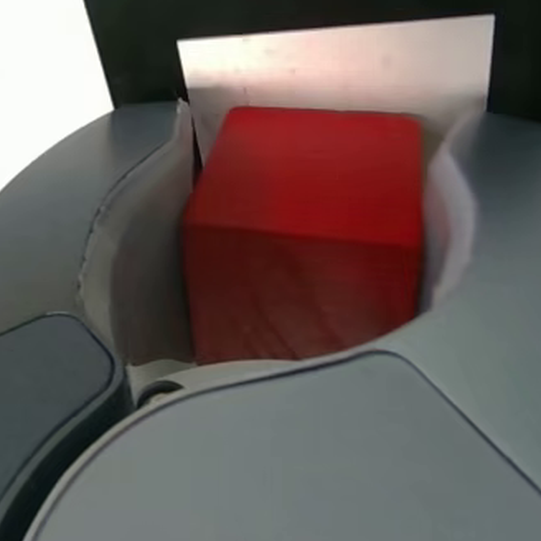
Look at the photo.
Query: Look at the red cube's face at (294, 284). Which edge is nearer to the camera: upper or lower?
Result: the upper edge
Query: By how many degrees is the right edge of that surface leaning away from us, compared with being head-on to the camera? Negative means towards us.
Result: -8
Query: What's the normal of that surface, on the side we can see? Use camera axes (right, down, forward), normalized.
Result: [-0.15, 0.56, -0.81]
